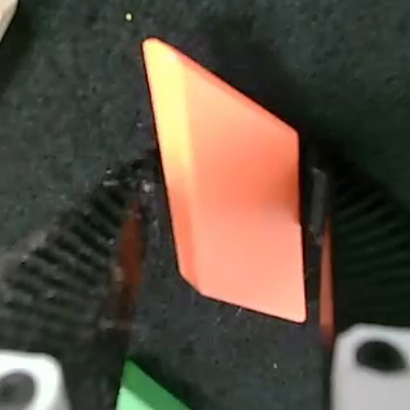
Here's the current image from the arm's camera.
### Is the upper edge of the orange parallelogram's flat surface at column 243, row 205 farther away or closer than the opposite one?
closer

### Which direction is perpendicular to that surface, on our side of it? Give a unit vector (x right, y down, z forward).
x=0.02, y=0.61, z=-0.79

